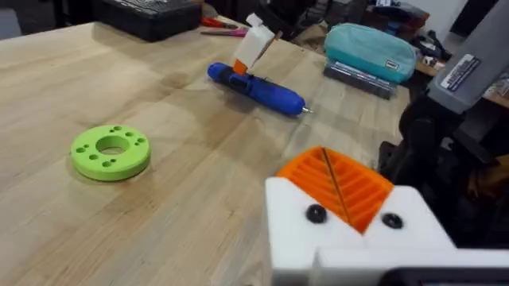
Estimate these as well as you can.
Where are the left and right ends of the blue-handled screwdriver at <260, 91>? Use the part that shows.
<208, 68> and <311, 113>
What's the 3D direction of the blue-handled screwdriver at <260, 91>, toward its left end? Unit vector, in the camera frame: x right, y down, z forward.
x=-0.87, y=-0.43, z=0.24
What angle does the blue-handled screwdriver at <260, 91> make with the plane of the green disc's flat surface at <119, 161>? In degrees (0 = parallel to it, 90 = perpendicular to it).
1°
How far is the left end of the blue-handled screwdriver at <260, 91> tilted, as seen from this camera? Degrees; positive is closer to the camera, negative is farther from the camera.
-17
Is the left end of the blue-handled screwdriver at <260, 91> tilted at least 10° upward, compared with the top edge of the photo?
yep
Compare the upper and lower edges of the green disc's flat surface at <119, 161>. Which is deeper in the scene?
upper
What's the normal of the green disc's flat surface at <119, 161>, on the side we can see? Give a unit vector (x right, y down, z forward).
x=0.24, y=-0.77, z=-0.60
